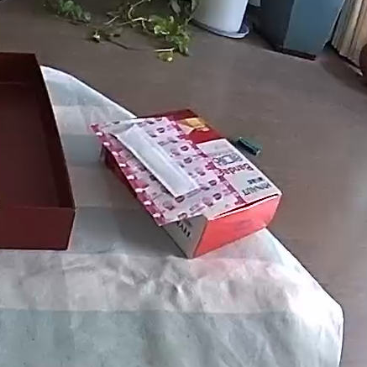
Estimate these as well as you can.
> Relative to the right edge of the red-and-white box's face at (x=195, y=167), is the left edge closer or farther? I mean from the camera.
closer
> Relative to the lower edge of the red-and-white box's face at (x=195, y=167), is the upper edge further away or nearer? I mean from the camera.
further away
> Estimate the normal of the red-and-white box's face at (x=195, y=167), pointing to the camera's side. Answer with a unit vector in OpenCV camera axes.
[0.32, -0.76, -0.56]
